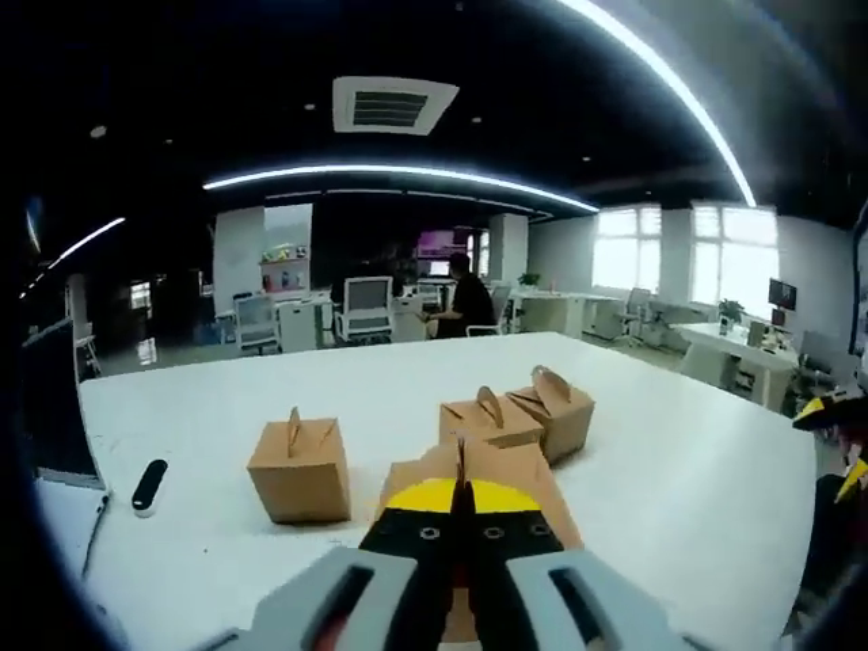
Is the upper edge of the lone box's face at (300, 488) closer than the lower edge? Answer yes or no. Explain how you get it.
Normal (right, down, forward): (0.30, 0.16, -0.94)
Result: yes
